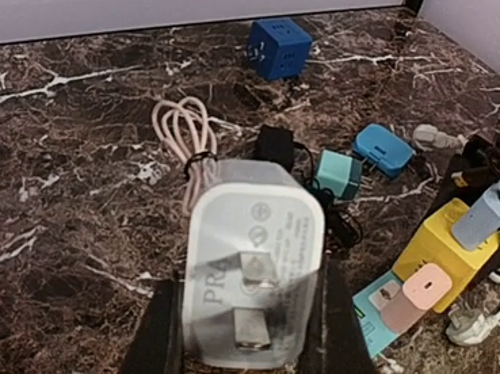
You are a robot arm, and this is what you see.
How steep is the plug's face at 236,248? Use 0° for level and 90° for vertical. 47 deg
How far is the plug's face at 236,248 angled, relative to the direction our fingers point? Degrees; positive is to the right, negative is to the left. -5
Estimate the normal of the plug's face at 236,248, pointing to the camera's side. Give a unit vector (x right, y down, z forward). [0.01, 0.05, -1.00]
